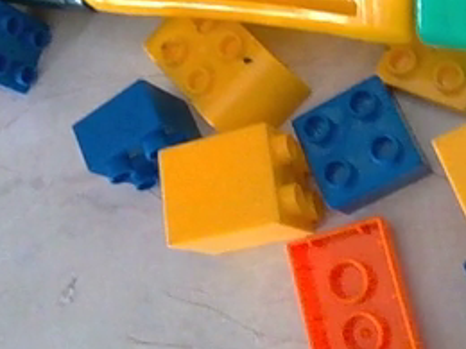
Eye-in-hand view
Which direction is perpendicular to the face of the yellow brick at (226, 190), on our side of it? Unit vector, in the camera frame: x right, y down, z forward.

(-0.44, -0.17, -0.88)

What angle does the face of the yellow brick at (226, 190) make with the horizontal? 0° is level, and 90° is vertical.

1°

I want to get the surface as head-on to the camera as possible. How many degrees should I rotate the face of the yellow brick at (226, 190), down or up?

turn it 10° down

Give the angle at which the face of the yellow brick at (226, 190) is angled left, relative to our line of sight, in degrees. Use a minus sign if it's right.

27

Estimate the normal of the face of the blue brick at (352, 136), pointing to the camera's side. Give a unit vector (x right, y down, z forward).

(-0.42, -0.15, -0.89)

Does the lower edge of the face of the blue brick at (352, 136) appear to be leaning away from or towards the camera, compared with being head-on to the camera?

towards

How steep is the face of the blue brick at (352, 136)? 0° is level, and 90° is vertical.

1°

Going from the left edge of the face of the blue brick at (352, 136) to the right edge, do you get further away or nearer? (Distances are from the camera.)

nearer

